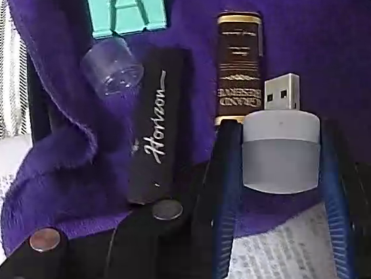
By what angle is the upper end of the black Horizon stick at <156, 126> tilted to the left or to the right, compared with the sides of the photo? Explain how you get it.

Ends: upper <170, 46>; lower <146, 206>
Result: 9° right

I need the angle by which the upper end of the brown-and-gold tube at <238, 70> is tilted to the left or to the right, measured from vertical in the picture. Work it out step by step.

Ends: upper <240, 12>; lower <237, 129>
Result: 2° right

